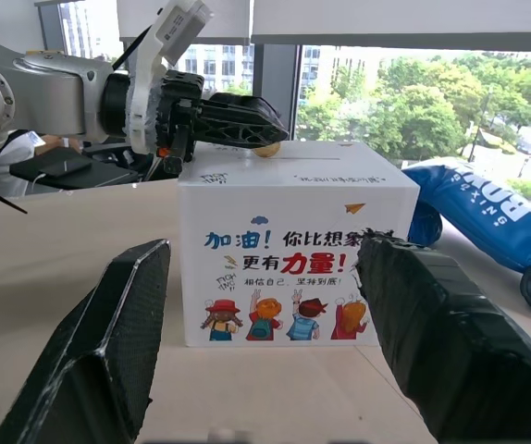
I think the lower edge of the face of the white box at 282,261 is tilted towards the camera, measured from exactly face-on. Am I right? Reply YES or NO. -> NO
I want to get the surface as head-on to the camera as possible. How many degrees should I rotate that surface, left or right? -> turn it left by 3°
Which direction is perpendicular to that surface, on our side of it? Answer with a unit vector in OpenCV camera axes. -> (0.00, 0.37, -0.93)
